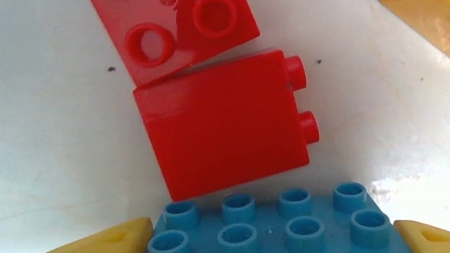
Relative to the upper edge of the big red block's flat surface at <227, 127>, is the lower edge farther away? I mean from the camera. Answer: Yes.
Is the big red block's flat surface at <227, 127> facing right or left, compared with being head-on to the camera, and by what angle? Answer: 1 degree left.
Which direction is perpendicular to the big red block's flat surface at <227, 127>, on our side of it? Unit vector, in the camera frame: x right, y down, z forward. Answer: (-0.02, 0.27, -0.96)
